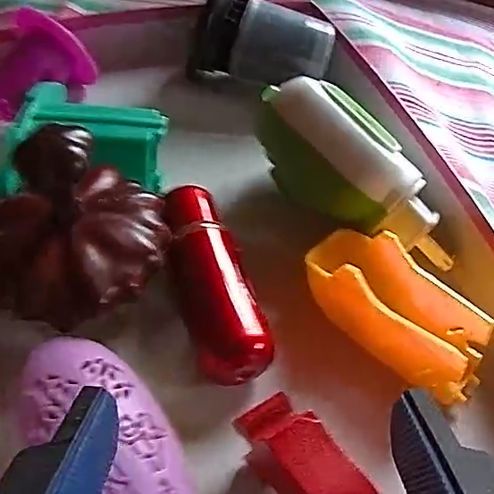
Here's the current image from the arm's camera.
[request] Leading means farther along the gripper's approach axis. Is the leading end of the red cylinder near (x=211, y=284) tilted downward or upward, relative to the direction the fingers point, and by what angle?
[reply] upward by 44 degrees
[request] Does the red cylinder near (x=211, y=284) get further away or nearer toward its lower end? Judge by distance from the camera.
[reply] nearer
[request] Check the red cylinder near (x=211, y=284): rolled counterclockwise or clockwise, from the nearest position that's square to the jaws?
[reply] counterclockwise
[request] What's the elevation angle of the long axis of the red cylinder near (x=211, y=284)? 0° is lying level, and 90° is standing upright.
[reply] 7 degrees
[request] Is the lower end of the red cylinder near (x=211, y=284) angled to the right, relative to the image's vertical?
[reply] yep
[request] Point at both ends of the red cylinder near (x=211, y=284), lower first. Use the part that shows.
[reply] (x=240, y=383) and (x=183, y=186)
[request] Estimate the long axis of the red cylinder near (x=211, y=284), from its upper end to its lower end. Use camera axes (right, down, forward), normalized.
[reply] (0.28, 0.83, -0.49)
